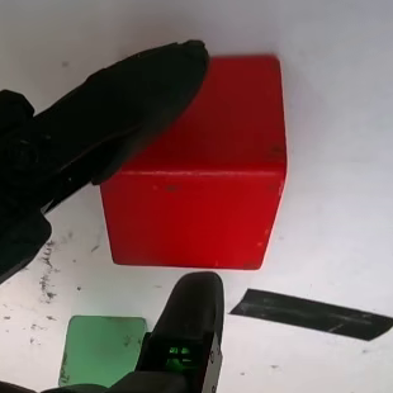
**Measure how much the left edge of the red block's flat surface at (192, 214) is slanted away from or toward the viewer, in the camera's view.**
away by 4°

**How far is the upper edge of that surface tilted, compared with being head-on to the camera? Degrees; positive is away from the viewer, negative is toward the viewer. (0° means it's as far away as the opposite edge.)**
-48

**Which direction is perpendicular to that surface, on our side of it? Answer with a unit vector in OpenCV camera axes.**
(-0.04, 0.72, -0.69)

